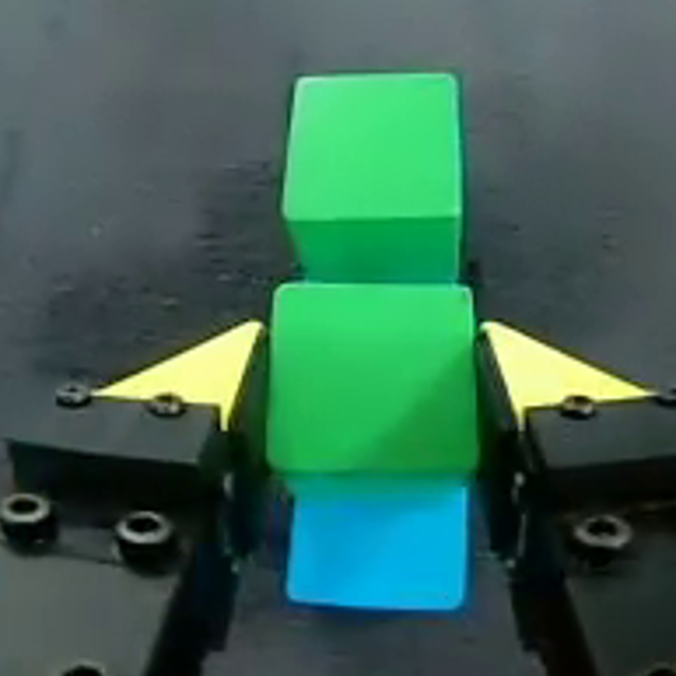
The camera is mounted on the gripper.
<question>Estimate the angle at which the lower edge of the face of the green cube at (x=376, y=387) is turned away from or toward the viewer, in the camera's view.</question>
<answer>13 degrees toward</answer>
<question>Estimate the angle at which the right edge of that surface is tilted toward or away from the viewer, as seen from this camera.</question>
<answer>1 degree toward</answer>
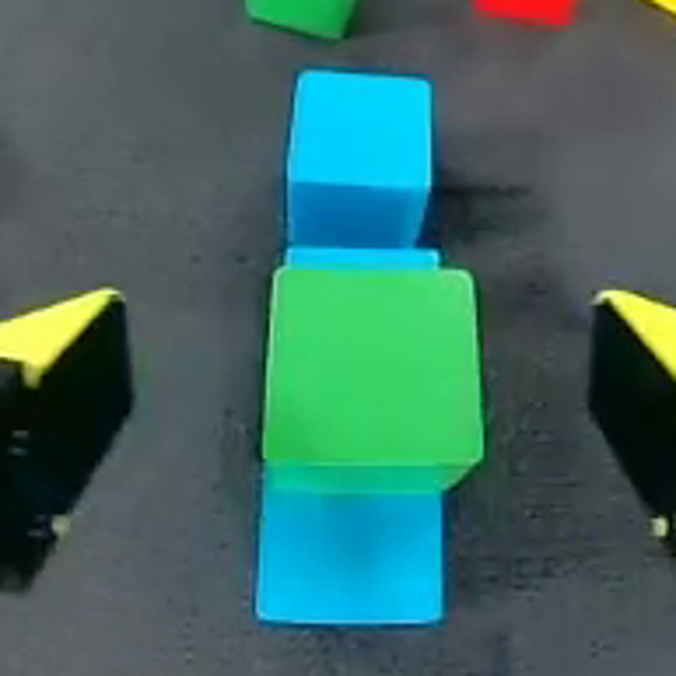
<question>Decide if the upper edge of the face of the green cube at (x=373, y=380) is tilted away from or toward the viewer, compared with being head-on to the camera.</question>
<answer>away</answer>
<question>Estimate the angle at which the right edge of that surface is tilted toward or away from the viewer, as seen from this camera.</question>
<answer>3 degrees away</answer>
